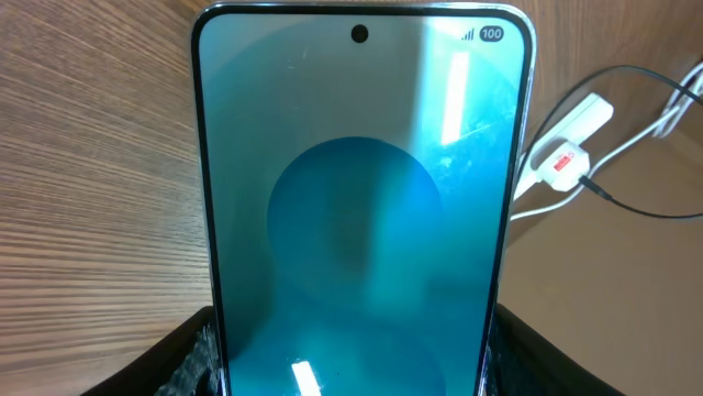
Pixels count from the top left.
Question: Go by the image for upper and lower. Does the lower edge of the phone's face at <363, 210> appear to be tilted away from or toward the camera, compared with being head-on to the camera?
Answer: Away.

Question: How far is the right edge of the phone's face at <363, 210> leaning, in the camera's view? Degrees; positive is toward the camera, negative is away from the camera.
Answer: 1

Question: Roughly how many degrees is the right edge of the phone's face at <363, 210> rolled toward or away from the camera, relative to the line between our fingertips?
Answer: 3 degrees toward.

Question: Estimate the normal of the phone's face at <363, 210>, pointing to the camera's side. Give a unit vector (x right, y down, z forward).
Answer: [-0.05, 0.28, -0.96]

